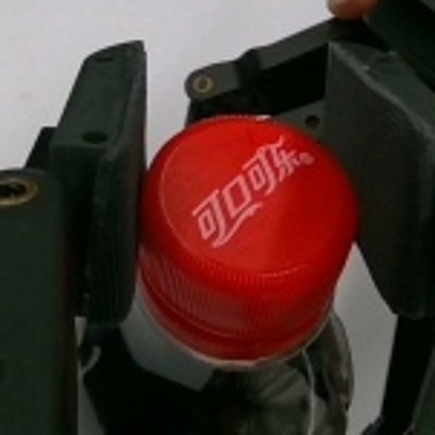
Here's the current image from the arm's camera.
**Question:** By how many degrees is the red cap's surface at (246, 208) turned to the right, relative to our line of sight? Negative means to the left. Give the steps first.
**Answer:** Normal (right, down, forward): (0.08, -0.50, -0.86)
Result: 8

